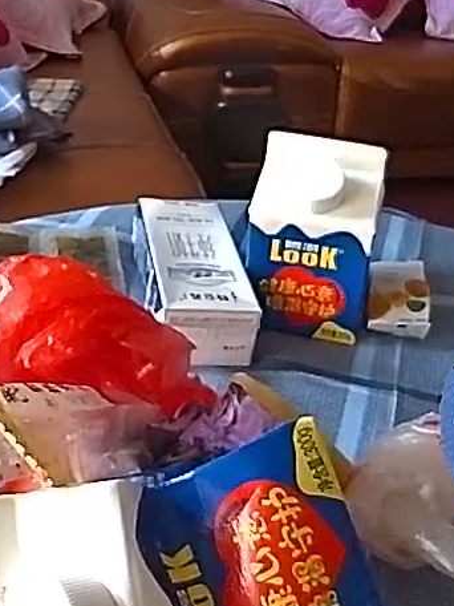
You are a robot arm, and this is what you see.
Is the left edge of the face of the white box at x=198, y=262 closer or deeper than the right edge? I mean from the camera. closer
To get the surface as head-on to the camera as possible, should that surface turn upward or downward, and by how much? turn it downward by 60 degrees
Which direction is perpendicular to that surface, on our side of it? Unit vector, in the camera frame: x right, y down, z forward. x=0.17, y=-0.83, z=-0.53
